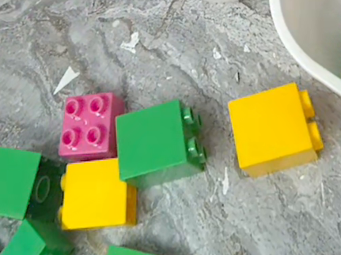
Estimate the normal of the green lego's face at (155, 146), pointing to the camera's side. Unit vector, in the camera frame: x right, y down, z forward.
(-0.35, -0.22, -0.91)

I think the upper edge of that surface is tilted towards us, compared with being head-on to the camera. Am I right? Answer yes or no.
No.

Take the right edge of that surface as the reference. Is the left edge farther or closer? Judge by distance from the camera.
Farther.

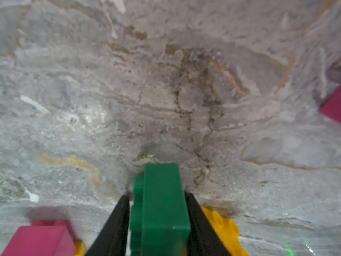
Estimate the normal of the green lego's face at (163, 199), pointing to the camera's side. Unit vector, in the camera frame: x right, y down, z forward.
(0.15, -0.72, -0.68)

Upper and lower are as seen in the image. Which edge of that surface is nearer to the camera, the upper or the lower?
The lower edge.

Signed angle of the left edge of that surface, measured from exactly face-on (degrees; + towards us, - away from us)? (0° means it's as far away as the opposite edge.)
7

